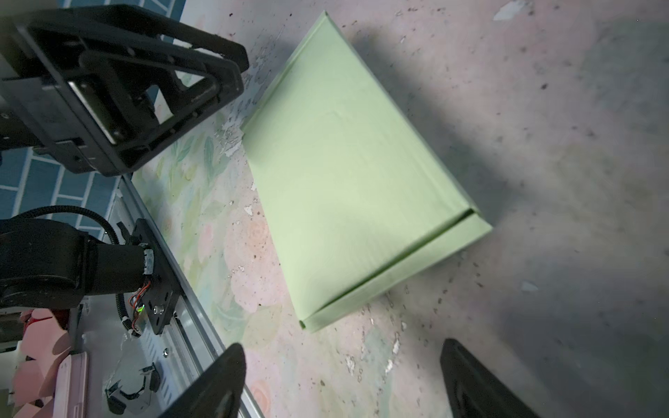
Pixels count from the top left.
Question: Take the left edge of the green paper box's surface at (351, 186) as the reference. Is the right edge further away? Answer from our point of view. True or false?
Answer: False

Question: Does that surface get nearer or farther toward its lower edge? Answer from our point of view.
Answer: Nearer

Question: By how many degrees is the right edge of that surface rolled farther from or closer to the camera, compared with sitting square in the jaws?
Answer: Closer to the camera by 35 degrees

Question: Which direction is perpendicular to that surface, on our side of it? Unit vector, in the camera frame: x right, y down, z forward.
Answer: (-0.59, -0.18, -0.79)

